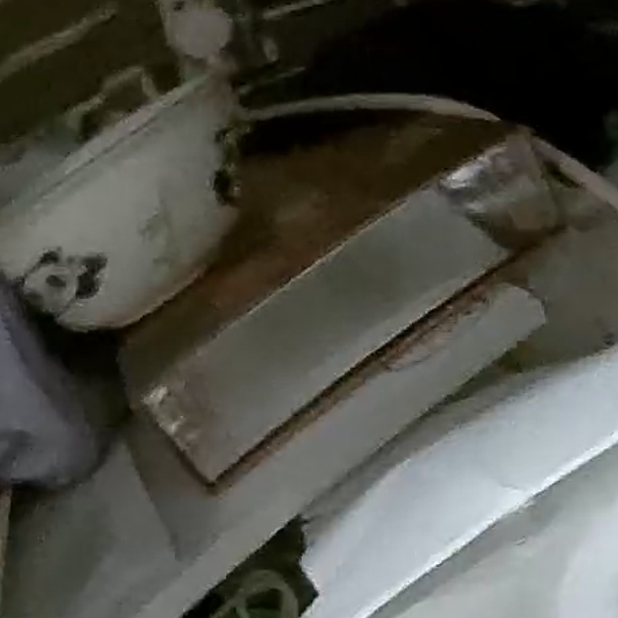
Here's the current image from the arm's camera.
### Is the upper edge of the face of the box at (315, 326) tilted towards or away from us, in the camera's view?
towards us

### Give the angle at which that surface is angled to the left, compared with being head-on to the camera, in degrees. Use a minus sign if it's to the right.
-19

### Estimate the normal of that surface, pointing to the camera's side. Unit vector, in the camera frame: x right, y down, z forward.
(0.31, 0.19, -0.93)

